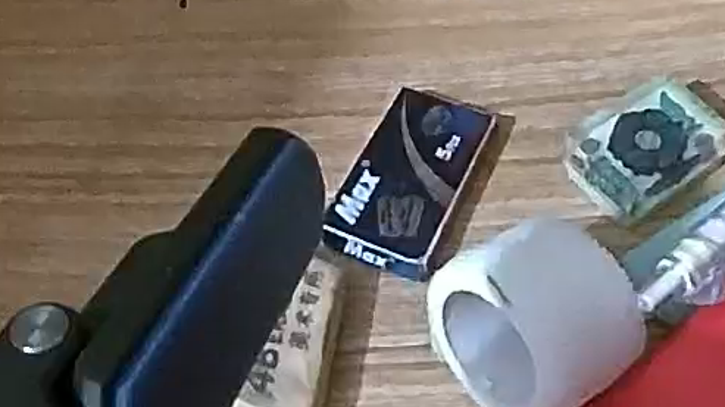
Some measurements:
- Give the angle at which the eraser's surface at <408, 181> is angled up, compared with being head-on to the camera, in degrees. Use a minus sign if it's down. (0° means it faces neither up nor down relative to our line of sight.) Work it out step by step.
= Normal (right, down, forward): [-0.13, -0.54, -0.83]
Result: 34
